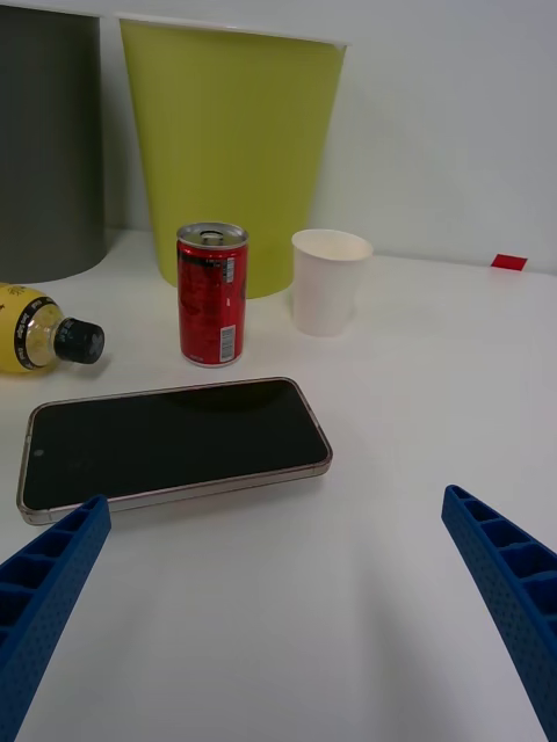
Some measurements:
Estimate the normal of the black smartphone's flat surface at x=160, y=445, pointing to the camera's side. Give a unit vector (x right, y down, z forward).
x=0.06, y=-0.79, z=-0.61

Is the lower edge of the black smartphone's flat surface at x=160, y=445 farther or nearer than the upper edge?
nearer

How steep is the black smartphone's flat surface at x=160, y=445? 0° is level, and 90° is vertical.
2 degrees

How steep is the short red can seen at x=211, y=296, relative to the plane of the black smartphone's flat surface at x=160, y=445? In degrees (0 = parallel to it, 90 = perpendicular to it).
88 degrees

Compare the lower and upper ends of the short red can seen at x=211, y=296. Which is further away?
the lower end

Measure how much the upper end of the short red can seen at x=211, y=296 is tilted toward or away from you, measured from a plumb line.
0 degrees

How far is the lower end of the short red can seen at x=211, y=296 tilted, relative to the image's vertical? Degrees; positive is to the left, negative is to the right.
-1

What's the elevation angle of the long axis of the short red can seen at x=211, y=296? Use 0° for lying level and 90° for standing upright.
88 degrees

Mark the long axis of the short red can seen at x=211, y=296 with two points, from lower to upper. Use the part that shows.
x=213, y=365 and x=210, y=222

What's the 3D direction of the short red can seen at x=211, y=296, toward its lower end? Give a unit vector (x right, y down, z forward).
x=-0.07, y=0.81, z=0.59

